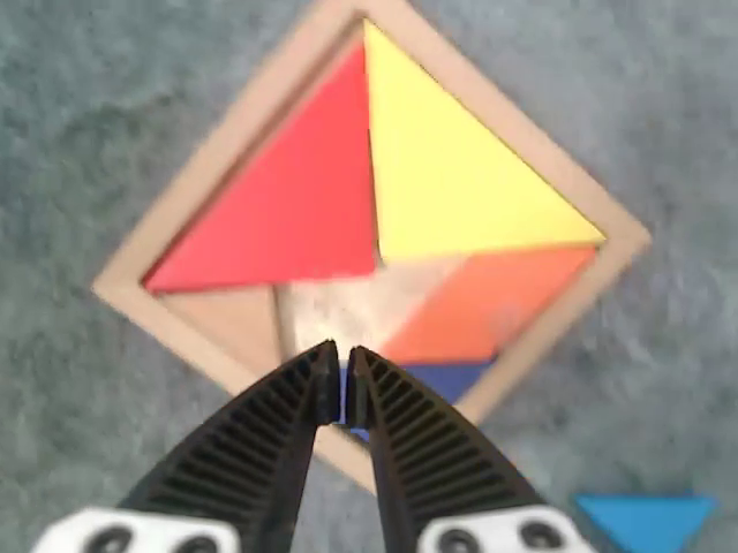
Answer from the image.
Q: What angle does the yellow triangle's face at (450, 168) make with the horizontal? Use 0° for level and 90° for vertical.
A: 2°.
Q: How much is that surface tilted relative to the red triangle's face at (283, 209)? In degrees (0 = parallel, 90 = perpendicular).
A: 2°.
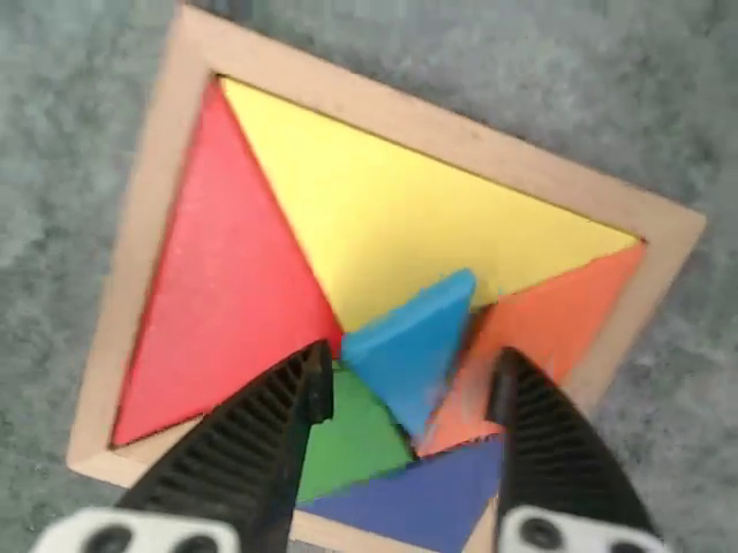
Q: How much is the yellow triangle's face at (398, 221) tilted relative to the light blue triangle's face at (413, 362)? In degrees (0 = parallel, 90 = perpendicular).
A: 7°.
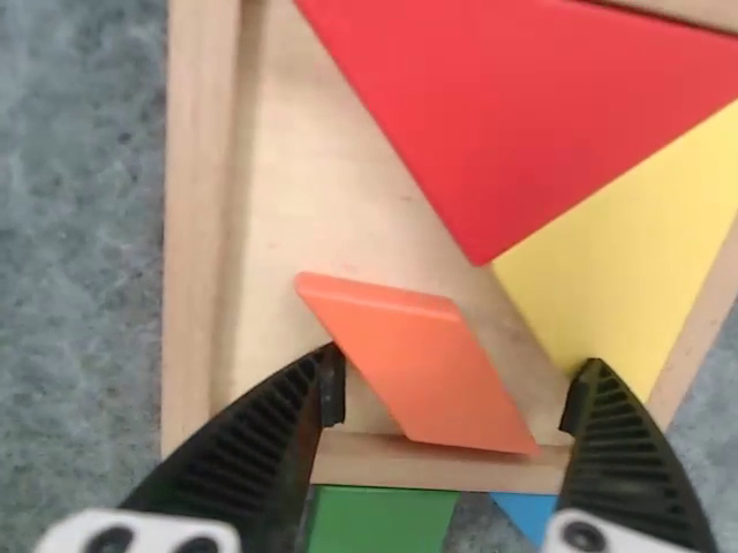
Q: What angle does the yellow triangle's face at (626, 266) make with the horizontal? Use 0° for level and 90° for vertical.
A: 1°.
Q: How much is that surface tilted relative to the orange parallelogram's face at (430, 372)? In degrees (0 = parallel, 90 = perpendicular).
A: 0°.
